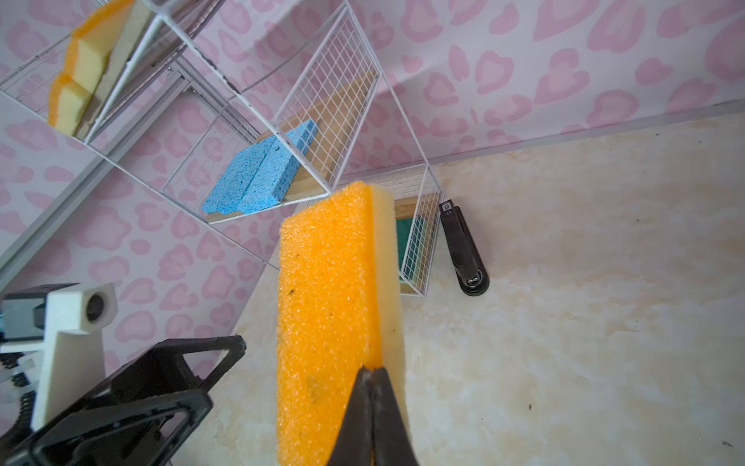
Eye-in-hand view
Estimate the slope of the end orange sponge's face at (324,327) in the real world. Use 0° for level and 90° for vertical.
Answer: 23 degrees.
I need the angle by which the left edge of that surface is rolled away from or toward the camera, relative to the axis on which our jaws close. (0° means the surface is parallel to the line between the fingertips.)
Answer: 43 degrees away from the camera.
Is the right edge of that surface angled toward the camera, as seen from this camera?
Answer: Yes.
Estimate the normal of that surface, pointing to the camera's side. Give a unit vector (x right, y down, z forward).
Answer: x=-0.66, y=-0.16, z=-0.73
